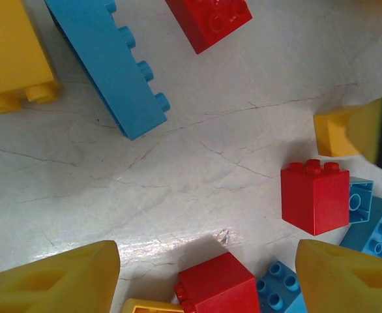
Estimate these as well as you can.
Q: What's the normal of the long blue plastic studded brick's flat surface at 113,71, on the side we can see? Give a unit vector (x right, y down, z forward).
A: [0.33, 0.13, -0.94]
